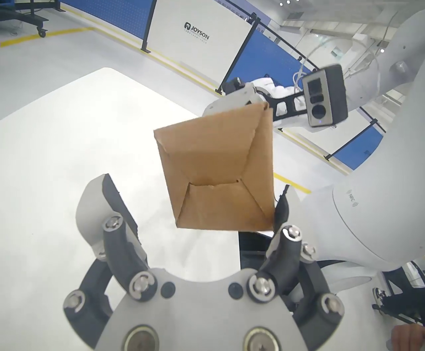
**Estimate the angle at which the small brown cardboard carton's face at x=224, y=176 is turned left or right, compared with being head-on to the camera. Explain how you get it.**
Normal (right, down, forward): x=-0.22, y=0.37, z=-0.90
Result: 9 deg left.

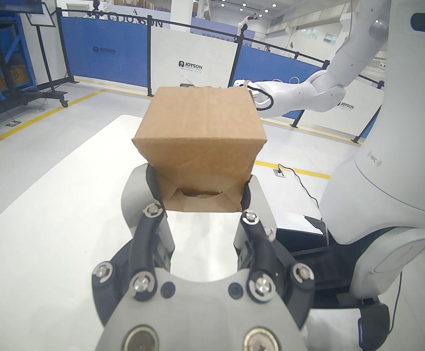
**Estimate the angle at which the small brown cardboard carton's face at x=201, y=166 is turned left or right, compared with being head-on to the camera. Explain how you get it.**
Normal (right, down, forward): x=-0.01, y=0.77, z=-0.64
Result: 4 deg left.

